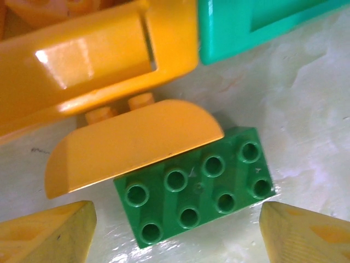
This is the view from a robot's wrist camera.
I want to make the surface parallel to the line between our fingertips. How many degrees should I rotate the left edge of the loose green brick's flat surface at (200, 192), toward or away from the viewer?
turn it away from the viewer by 7 degrees
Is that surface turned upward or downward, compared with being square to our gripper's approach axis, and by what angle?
up by 26 degrees
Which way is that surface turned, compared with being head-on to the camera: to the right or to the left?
right
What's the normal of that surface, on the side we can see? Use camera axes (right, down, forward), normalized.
(0.11, 0.05, -0.99)
